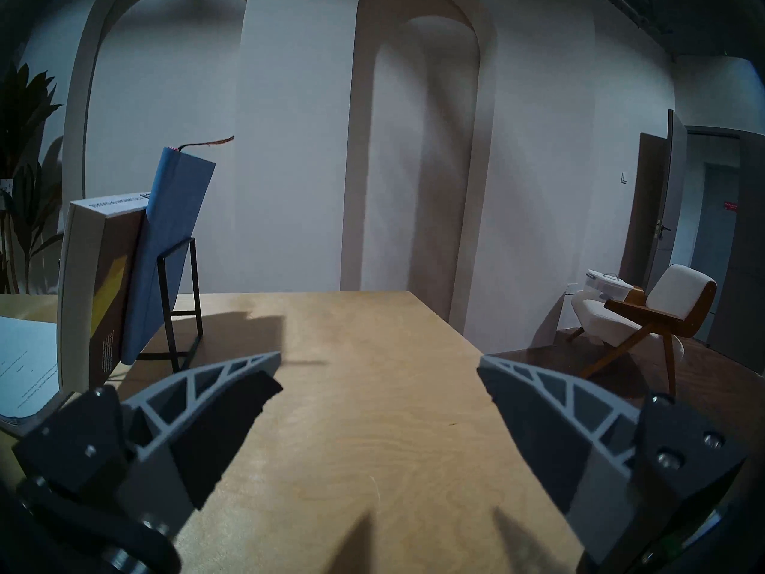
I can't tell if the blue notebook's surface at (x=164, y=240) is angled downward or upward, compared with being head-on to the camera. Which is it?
downward
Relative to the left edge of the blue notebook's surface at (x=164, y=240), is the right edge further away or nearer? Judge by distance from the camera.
further away
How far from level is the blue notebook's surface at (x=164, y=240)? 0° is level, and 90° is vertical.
71°
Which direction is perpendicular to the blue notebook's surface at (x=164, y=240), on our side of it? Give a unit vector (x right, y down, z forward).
(0.87, 0.30, 0.38)
